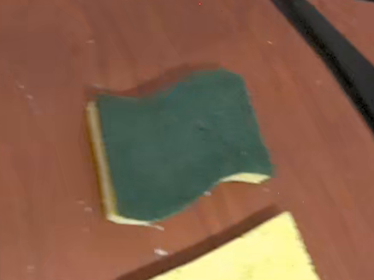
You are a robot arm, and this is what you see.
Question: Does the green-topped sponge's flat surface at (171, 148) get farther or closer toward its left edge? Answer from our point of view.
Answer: Closer.

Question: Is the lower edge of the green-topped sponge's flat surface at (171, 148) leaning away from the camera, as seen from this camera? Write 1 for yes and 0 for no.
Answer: 0

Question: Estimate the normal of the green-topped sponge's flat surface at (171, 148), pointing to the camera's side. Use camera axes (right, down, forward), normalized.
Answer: (0.41, -0.29, -0.87)

